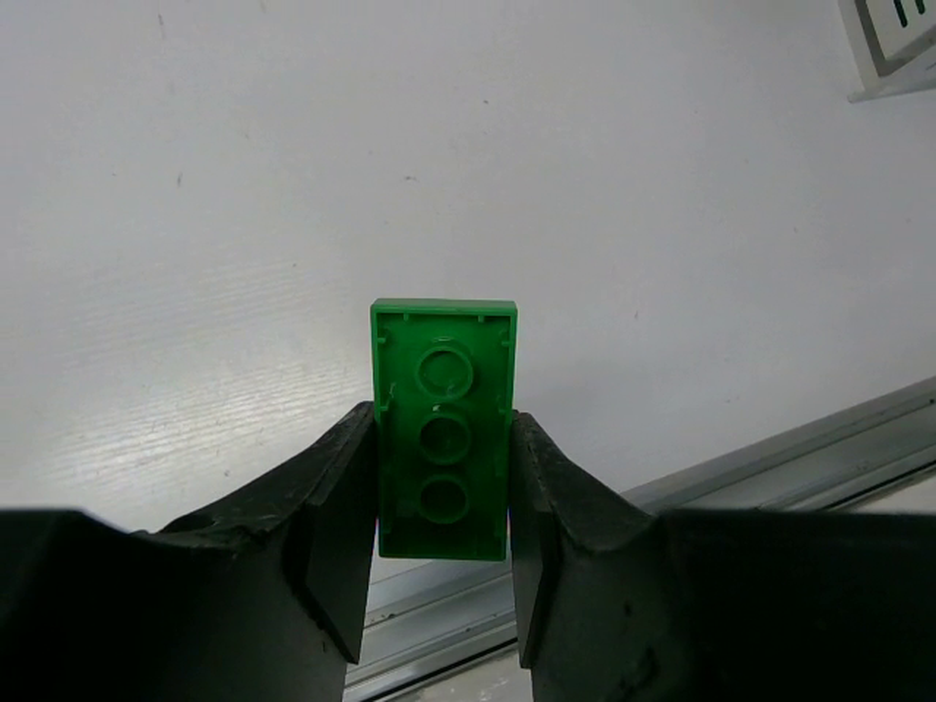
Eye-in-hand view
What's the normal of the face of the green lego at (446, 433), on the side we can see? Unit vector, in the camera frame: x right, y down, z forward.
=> [0.01, 0.24, -0.97]
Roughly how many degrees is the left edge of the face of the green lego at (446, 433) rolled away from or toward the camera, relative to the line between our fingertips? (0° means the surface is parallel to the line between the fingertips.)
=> Toward by 1 degree.
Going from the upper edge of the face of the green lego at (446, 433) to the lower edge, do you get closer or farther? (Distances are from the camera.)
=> Farther.
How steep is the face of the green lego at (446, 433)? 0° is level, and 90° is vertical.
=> 22 degrees.
